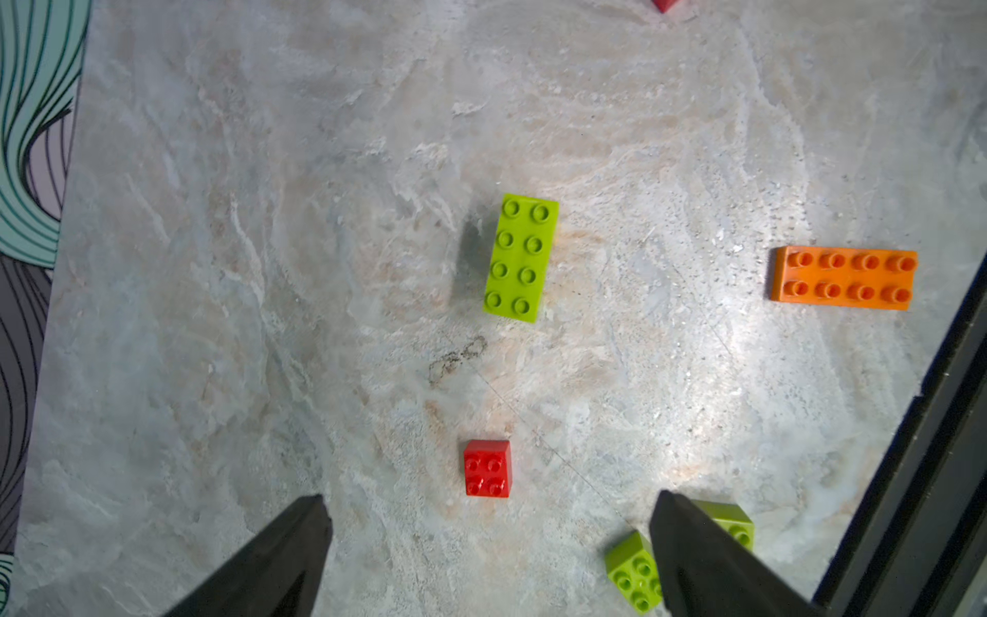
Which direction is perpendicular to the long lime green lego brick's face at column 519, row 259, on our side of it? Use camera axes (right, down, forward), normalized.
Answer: (-0.27, 0.09, -0.96)
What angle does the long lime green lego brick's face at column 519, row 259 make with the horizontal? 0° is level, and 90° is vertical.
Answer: 4°
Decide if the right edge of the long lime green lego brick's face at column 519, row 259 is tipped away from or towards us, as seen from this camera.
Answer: towards
